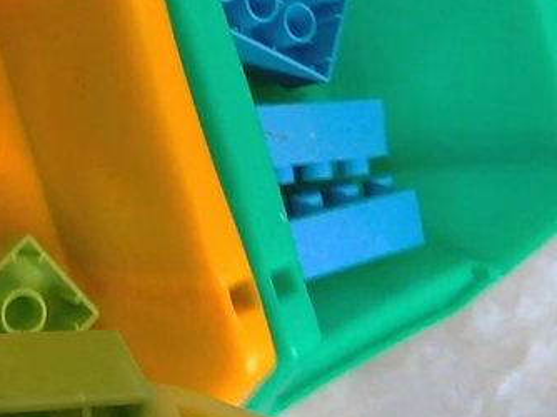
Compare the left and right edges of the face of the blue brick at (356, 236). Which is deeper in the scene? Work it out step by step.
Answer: Normal (right, down, forward): [0.67, -0.01, -0.74]
Result: Right.
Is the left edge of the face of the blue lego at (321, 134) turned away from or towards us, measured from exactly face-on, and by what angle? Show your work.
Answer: Normal (right, down, forward): [0.68, 0.01, -0.74]
Result: Towards by 46°.
